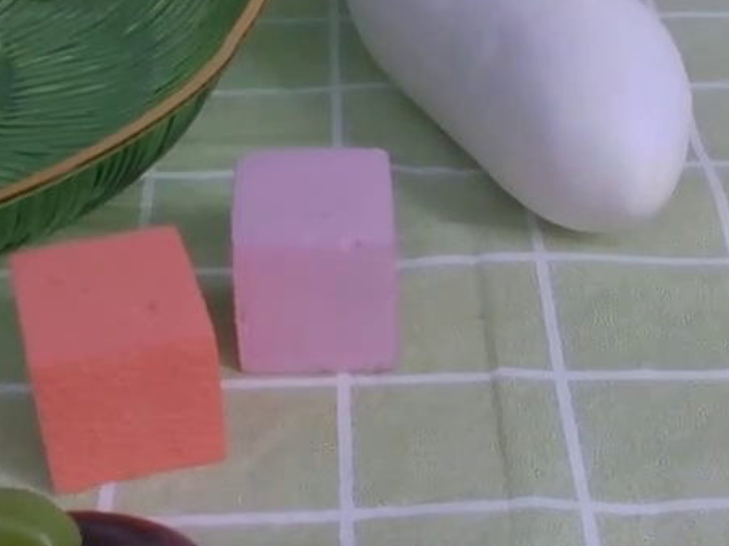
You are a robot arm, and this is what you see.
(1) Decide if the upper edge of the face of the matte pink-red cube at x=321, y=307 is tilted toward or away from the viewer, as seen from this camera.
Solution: toward the viewer
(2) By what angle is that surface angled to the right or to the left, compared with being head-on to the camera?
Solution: to the right by 3°
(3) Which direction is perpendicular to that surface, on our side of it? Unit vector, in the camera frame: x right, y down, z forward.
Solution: (0.06, 0.62, -0.78)
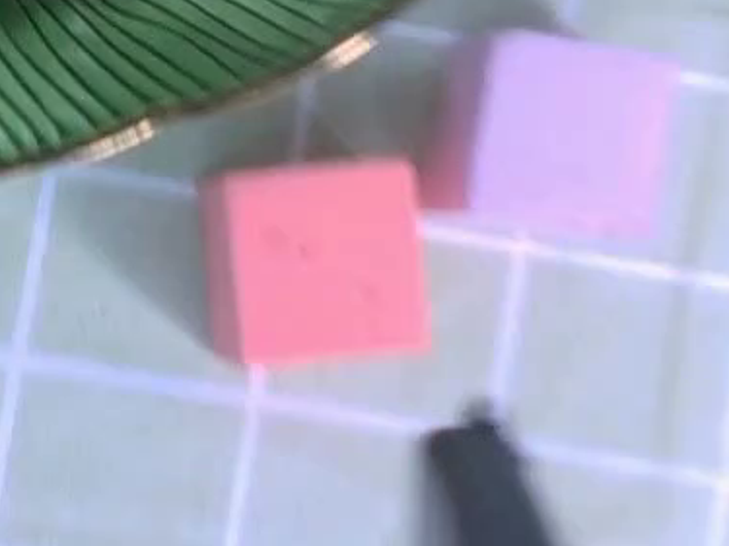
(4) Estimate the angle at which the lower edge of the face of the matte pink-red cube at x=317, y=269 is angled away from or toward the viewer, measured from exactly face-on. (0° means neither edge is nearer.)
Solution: away from the viewer by 7°
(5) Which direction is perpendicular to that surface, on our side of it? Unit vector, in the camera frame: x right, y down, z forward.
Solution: (0.24, 0.13, -0.96)
